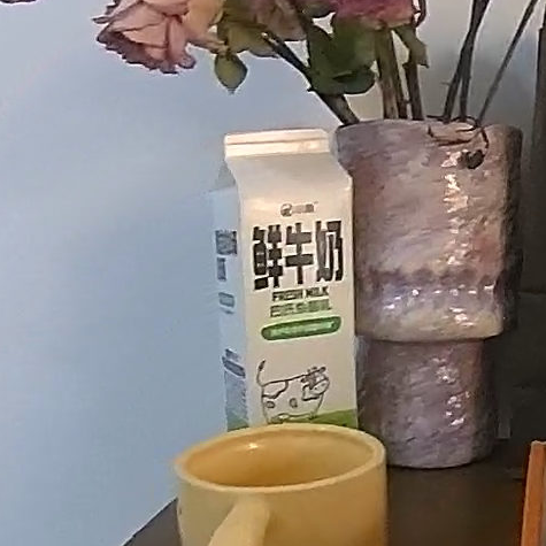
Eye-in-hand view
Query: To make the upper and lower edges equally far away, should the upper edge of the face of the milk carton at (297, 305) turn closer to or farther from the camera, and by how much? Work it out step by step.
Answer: Normal (right, down, forward): [0.29, 0.06, -0.96]
Result: Turn it farther from the camera by 6 degrees
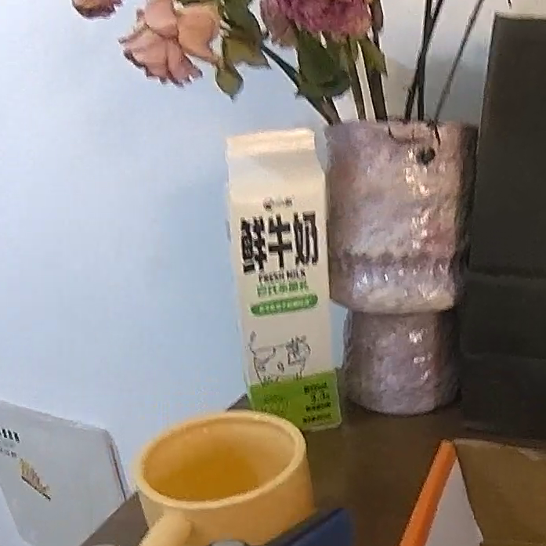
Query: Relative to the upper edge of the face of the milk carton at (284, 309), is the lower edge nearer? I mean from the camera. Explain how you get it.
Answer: Normal (right, down, forward): [0.12, 0.19, -0.97]
Result: No
